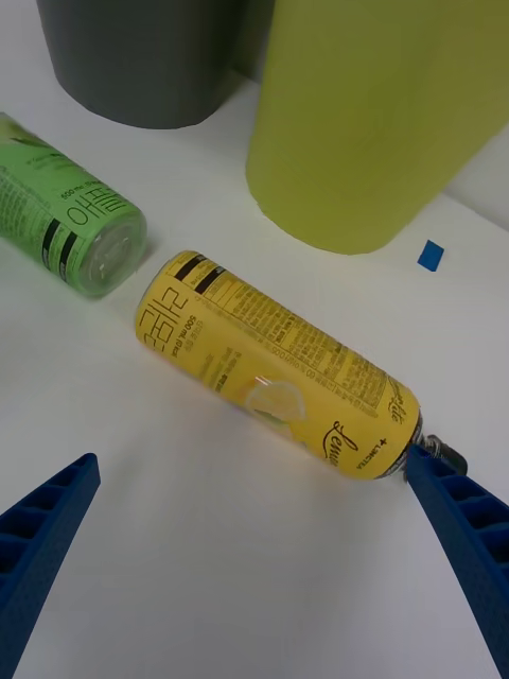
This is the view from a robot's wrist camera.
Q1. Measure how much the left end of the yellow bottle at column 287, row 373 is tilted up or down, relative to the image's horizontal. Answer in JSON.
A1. {"direction": "up", "degrees": 33}

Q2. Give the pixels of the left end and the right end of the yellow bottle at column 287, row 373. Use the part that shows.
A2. column 151, row 284 and column 435, row 470

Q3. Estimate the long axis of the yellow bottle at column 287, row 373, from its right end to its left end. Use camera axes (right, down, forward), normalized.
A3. (-0.84, -0.55, 0.04)

